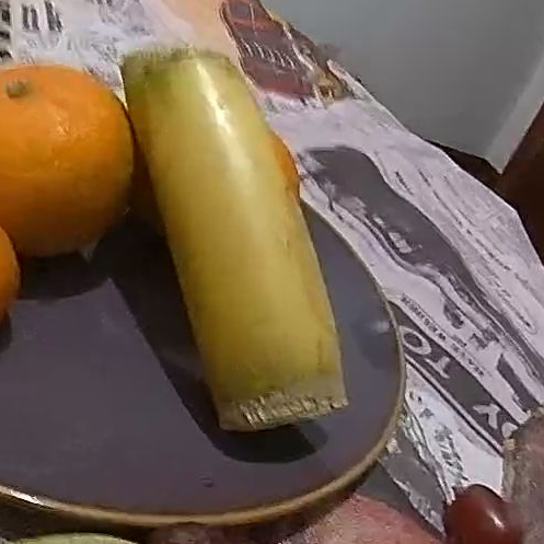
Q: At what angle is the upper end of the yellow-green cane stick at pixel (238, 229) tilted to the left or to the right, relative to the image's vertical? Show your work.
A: Ends: upper (170, 39); lower (292, 425)
Result: To the left by 18°.
